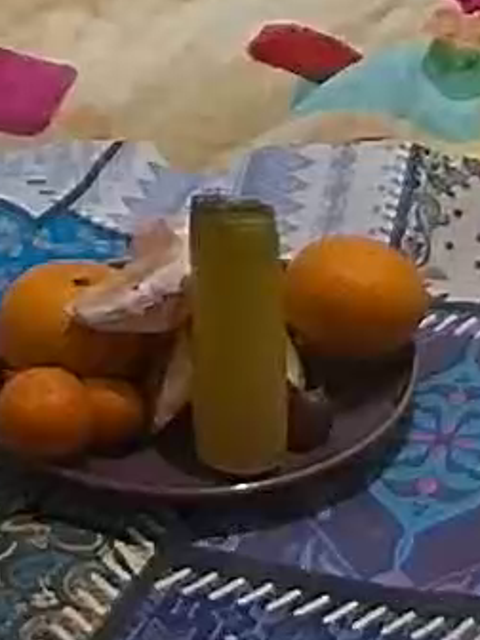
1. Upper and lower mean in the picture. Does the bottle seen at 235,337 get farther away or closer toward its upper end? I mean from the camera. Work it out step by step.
Ends: upper 232,196; lower 237,477
Axis, lower to upper (right, down, forward): x=-0.02, y=-0.99, z=-0.12
Result: closer
